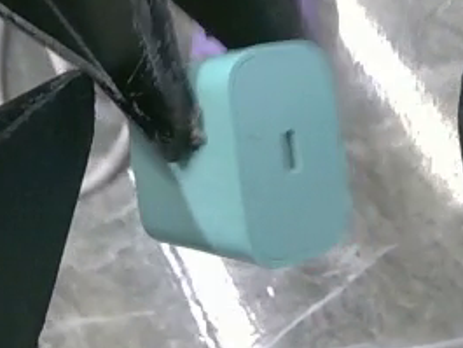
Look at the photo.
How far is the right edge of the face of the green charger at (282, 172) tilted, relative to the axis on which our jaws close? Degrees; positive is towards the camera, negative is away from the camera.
-37
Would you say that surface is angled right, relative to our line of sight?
Yep.
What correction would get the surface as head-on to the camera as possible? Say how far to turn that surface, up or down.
Turn it up by 6 degrees.
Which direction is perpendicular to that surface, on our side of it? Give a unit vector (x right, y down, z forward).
(0.52, 0.09, -0.85)
